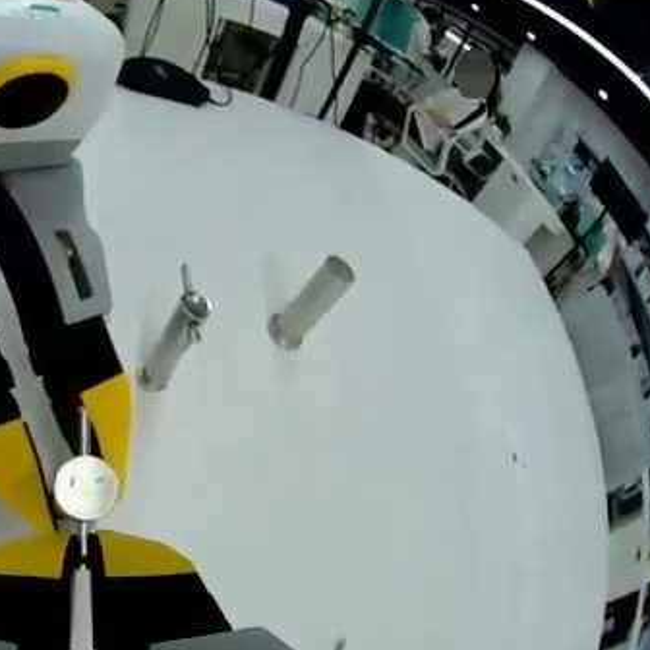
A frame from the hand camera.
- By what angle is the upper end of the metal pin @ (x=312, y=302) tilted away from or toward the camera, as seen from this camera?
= 37° toward.
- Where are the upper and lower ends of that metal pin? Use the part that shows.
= (x=346, y=263) and (x=276, y=341)
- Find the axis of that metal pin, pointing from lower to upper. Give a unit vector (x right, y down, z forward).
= x=0.59, y=-0.54, z=-0.61
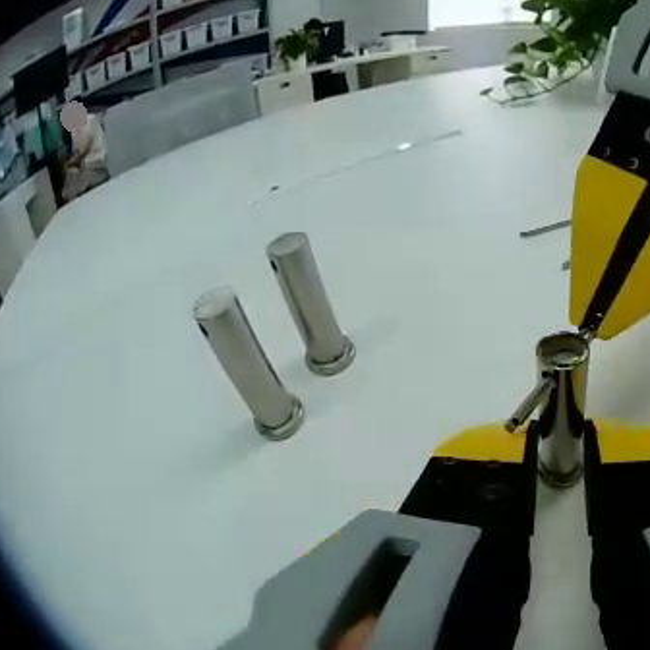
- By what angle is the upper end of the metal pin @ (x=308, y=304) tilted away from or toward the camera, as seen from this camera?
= 33° toward.
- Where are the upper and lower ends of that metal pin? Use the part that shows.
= (x=283, y=234) and (x=338, y=372)
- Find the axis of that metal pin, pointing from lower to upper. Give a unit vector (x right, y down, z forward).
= x=-0.31, y=-0.75, z=-0.58
